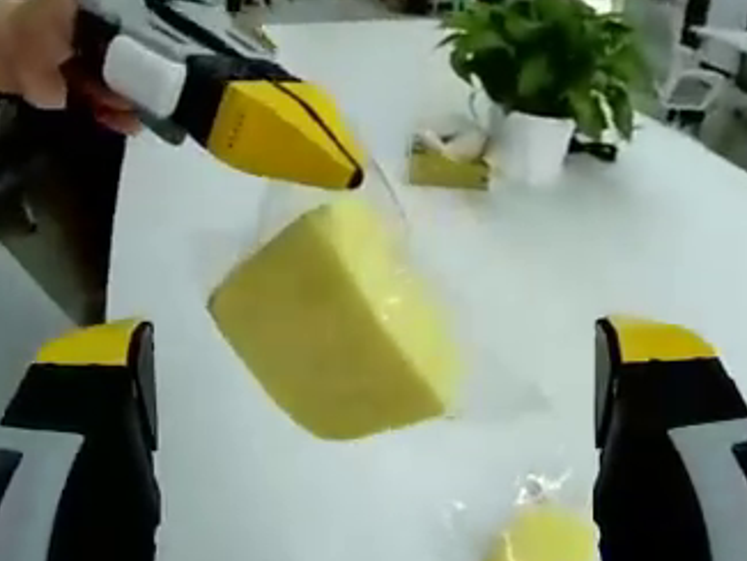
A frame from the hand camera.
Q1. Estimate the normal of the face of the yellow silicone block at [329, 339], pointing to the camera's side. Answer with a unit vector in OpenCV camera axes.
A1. (-0.35, 0.37, -0.86)

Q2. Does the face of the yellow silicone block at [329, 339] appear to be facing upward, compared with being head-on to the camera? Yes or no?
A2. No

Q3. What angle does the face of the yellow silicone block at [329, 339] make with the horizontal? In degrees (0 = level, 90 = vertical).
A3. 74 degrees

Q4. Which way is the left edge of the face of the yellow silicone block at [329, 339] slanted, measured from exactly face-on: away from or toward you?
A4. Away

